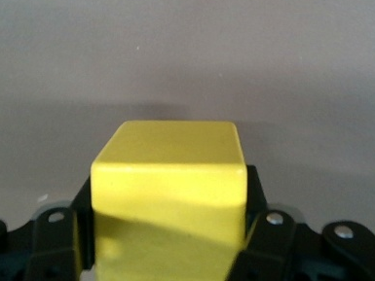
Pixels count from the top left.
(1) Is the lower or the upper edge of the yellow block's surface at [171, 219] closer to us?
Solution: the upper edge
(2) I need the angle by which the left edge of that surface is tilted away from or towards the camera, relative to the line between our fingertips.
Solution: 1° away from the camera
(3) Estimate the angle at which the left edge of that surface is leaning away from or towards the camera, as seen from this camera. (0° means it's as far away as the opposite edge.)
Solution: 5° away from the camera
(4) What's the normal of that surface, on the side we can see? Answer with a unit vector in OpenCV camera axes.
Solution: (-0.04, 0.30, -0.95)
